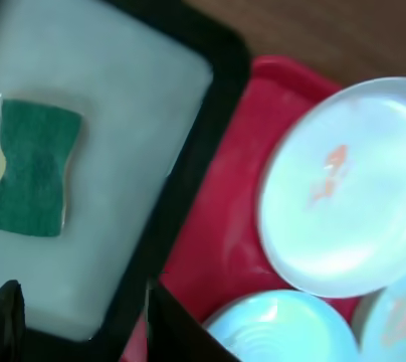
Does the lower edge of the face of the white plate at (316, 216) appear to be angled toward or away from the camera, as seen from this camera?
Away from the camera
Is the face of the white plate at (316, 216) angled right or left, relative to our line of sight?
Right
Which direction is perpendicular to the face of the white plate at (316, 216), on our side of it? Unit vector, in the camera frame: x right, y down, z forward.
[0.45, 0.18, -0.87]
